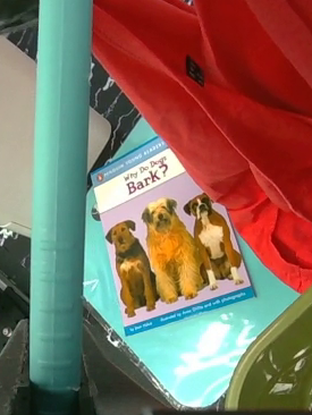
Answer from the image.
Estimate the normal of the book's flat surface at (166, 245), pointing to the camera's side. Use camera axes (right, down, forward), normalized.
(-0.45, -0.31, -0.84)
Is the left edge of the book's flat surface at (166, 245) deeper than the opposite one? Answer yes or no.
Yes.
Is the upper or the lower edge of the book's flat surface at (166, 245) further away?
The upper edge.
